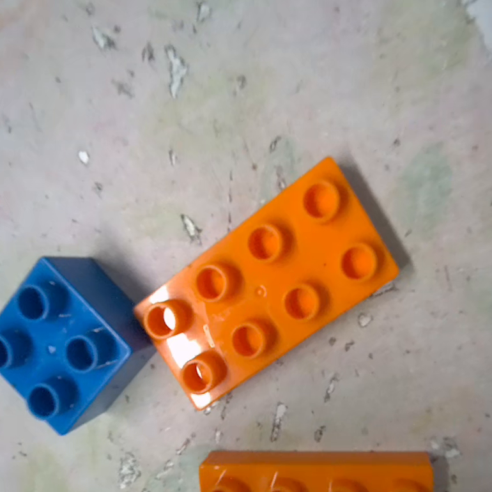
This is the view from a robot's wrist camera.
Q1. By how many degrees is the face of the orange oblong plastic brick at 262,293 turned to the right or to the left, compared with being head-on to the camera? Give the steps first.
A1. Normal (right, down, forward): [-0.24, -0.02, -0.97]
Result: 12 deg to the left

